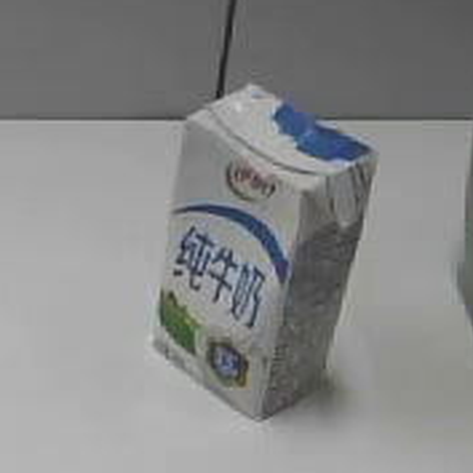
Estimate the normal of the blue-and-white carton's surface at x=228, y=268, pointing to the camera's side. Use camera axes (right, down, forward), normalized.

x=-0.72, y=0.23, z=-0.65

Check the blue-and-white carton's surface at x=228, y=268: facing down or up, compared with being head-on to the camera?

Down.

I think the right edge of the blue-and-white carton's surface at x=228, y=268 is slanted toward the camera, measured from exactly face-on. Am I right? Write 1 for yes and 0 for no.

1

